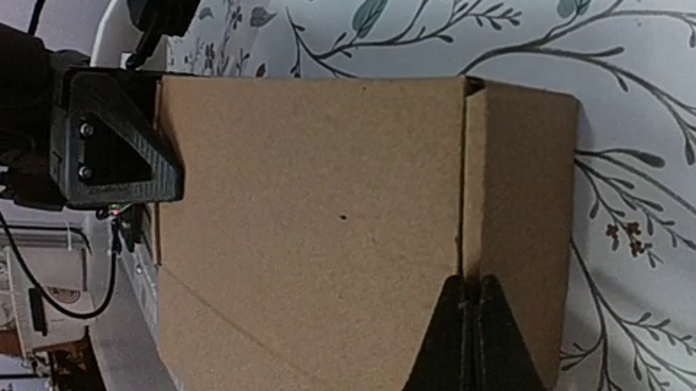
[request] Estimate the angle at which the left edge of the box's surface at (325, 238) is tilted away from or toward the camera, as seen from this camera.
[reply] 50° away
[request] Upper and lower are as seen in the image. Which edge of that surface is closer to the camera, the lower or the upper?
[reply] upper
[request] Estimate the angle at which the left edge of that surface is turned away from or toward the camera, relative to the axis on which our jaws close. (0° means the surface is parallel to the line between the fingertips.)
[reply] 33° away
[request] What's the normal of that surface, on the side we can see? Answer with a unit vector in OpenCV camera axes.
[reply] x=-0.73, y=0.07, z=-0.68
